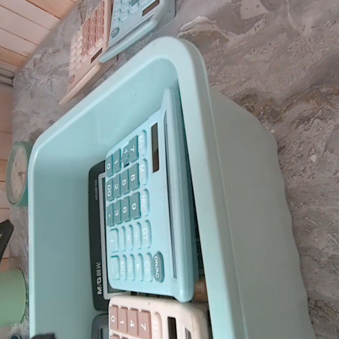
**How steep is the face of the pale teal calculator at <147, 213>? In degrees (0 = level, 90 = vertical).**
10 degrees

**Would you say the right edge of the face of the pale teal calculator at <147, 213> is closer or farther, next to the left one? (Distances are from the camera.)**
Closer

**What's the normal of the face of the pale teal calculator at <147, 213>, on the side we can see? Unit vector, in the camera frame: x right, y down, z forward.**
[-0.84, -0.05, -0.55]

